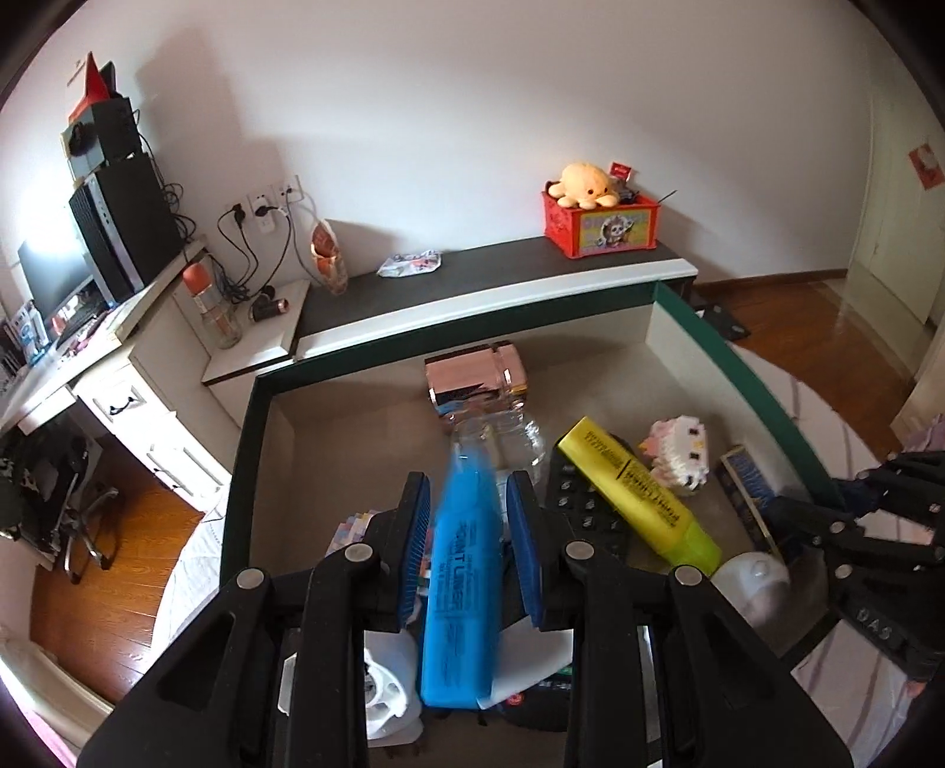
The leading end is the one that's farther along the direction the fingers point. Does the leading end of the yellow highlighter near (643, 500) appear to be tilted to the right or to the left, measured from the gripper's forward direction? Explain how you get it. Ends: upper (571, 428); lower (712, 573)
Axis, lower to upper (right, down, forward): (-0.66, -0.66, 0.35)
Fingers: (-0.03, -0.25, 0.97)
Result: Left.
